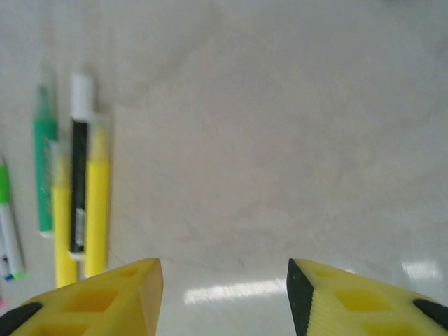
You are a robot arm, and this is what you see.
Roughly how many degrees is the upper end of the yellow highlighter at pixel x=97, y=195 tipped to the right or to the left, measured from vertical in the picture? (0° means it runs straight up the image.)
to the right by 1°
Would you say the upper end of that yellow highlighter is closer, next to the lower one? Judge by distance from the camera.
yes
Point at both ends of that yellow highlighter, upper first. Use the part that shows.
x=98, y=117 and x=96, y=275
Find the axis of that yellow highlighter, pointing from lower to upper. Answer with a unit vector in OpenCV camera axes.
[0.11, -0.98, -0.19]
